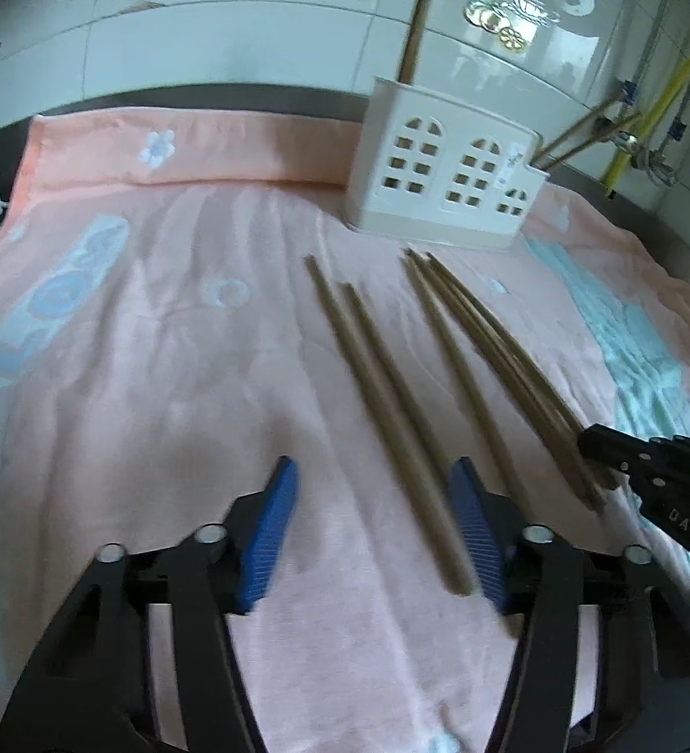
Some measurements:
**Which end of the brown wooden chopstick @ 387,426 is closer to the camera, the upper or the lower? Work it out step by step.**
Ends: upper 307,257; lower 469,594
Axis, lower to upper (right, down, forward): [-0.34, -0.76, 0.55]
Result: The lower end.

